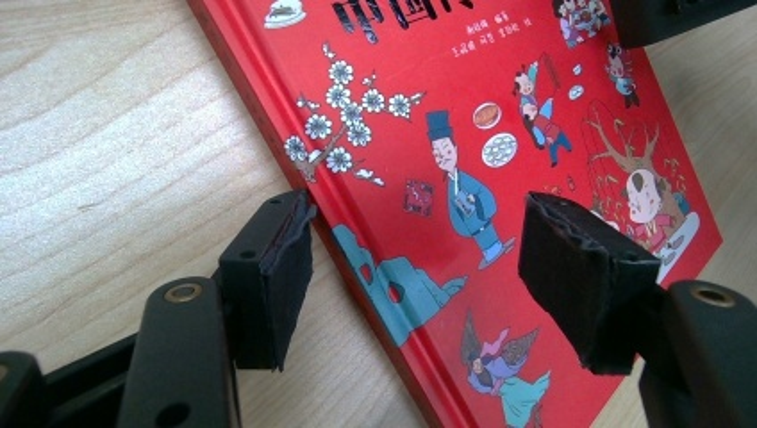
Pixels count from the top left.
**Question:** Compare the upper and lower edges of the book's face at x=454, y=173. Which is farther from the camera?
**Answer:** The upper edge.

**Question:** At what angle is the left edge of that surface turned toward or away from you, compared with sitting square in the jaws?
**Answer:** 26 degrees toward me.

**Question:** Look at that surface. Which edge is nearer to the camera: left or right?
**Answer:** The left edge.

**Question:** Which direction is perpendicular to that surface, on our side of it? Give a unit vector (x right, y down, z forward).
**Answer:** x=0.44, y=-0.12, z=-0.89

